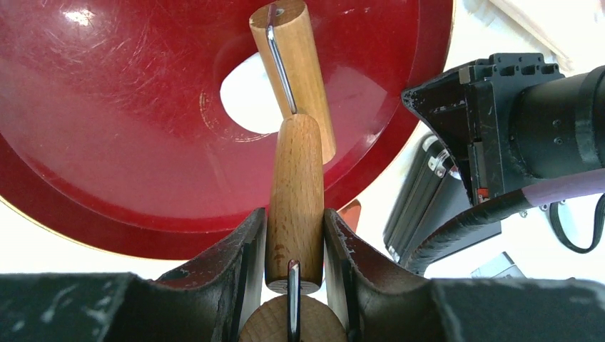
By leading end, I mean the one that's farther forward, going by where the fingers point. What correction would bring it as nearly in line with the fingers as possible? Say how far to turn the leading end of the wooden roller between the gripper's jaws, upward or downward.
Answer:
Turn it 2 deg down
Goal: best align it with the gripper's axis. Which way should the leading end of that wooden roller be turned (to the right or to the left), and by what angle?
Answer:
Turn it 1 deg left
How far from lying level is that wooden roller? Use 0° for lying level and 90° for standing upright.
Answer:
65 deg
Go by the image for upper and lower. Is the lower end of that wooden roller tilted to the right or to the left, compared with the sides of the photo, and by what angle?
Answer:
2 deg left
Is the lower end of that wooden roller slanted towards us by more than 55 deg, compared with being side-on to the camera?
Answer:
No
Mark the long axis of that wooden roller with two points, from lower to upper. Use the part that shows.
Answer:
(295, 293) and (300, 114)
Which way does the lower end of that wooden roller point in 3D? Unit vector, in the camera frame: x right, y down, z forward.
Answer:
(-0.02, 0.78, -0.62)
